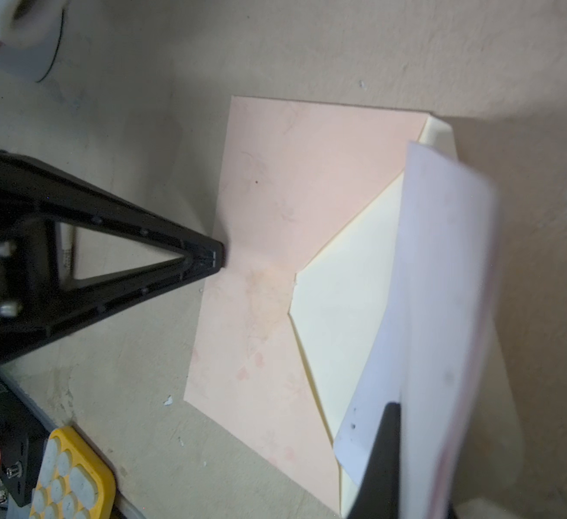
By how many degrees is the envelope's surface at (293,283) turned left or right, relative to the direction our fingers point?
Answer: 27 degrees left.
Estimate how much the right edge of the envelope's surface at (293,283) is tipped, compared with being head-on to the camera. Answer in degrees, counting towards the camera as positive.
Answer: 44
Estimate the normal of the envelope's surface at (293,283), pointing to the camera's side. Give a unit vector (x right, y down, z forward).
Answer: [-0.72, 0.03, -0.70]
